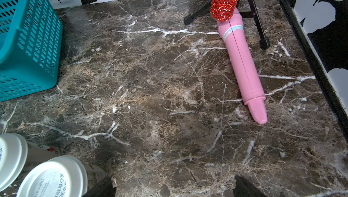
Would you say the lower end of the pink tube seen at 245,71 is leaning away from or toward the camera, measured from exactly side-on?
toward
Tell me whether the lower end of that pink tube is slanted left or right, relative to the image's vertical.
right
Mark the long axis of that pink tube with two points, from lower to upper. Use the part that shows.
261,124 and 227,13
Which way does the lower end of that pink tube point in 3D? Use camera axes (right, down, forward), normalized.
(0.13, 0.92, -0.36)
